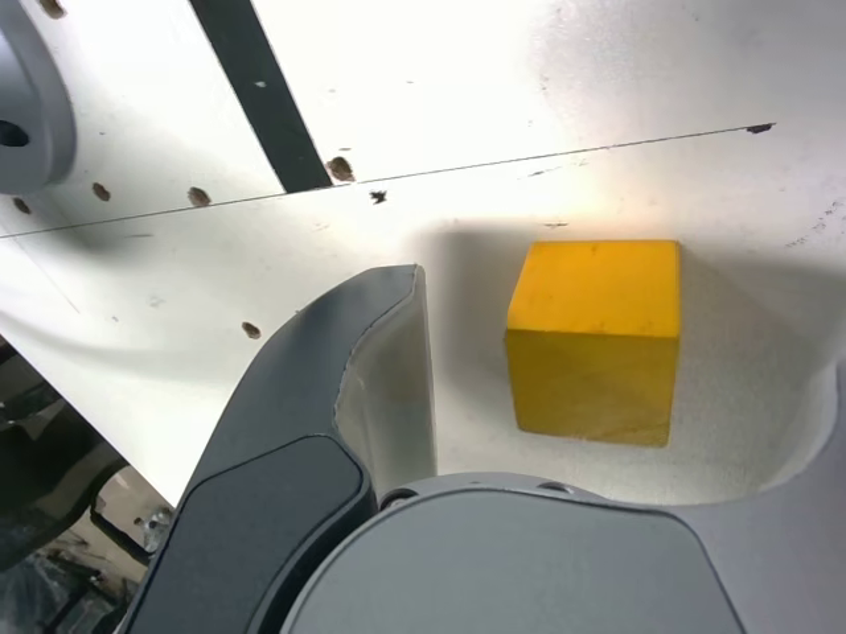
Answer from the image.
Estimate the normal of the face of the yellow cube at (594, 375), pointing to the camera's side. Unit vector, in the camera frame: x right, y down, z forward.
[-0.34, 0.59, -0.73]
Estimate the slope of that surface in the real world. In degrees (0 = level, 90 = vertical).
3 degrees
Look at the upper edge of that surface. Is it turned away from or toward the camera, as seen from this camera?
Toward
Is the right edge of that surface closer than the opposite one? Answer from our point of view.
Yes
